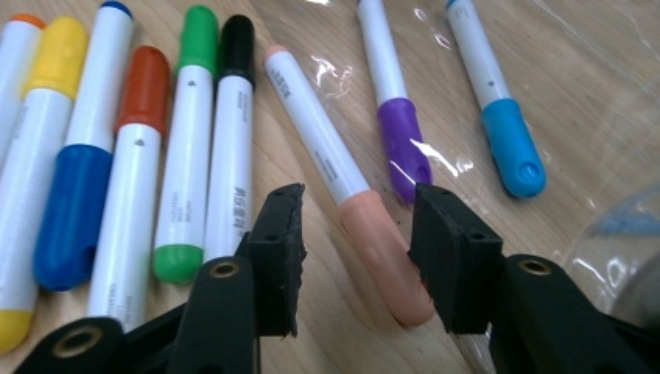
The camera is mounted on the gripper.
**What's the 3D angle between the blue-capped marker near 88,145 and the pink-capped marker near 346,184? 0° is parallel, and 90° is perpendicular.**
17 deg

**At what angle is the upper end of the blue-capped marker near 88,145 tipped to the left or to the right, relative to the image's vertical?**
right by 13 deg

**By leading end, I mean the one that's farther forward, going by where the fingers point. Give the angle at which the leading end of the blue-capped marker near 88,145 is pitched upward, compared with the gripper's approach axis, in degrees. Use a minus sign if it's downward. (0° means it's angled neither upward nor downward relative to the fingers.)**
42

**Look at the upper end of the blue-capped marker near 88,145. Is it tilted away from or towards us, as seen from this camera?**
away

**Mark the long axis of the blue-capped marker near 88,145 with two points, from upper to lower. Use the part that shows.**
121,3 and 54,290

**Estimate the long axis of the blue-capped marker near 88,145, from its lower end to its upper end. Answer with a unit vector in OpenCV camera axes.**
(-0.17, -0.85, 0.50)

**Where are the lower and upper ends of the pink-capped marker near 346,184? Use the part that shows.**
422,323 and 270,47

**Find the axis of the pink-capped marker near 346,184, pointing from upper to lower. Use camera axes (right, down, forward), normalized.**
(0.43, 0.82, -0.37)

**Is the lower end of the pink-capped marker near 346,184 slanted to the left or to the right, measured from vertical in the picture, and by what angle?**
right by 29 deg

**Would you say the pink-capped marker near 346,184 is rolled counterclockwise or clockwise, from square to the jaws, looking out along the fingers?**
CCW

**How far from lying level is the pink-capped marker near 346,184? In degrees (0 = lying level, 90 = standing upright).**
2 deg

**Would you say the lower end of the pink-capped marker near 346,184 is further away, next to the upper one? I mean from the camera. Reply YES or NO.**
NO

